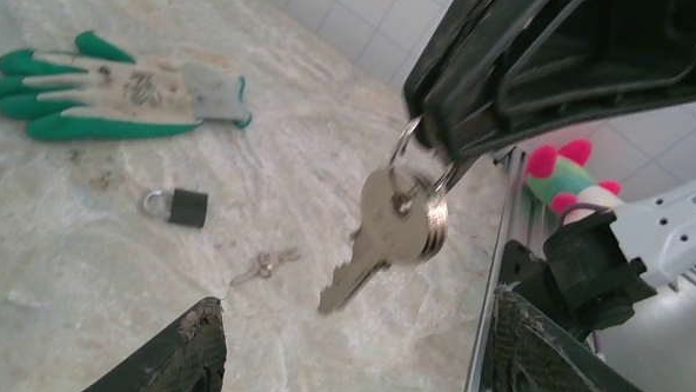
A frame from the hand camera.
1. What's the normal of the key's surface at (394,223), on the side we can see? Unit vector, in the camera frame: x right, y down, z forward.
[-0.69, 0.13, -0.71]
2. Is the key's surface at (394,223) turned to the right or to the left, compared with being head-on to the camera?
left
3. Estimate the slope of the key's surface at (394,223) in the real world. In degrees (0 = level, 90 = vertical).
83°
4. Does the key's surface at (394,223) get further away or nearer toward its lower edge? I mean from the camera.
further away
